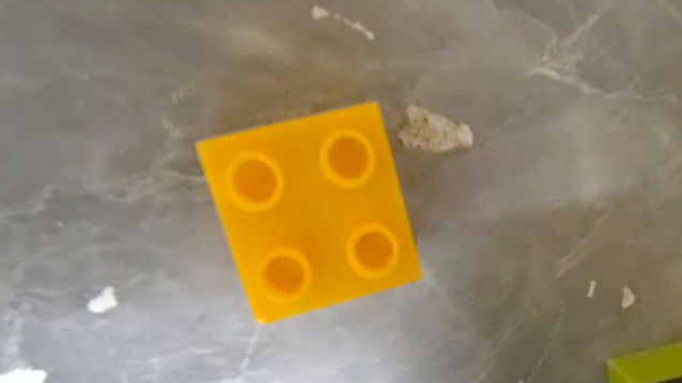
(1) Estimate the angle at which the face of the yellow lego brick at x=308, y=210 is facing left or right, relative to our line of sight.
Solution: Left by 2°
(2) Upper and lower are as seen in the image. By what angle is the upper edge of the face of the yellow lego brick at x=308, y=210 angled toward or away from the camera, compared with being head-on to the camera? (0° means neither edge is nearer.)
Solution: Toward by 7°
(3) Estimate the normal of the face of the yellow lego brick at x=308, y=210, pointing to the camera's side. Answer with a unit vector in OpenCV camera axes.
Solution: [0.00, 0.09, -1.00]
